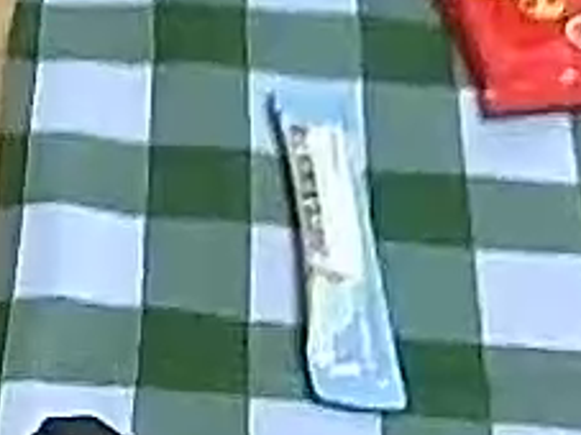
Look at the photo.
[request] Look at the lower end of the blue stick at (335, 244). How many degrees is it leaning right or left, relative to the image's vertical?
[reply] right by 7°
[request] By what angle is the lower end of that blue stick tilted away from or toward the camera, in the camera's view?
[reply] toward by 43°
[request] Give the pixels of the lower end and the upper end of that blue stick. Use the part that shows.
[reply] (355, 418) and (310, 70)
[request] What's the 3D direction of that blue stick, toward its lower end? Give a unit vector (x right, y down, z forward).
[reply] x=0.09, y=0.72, z=-0.69
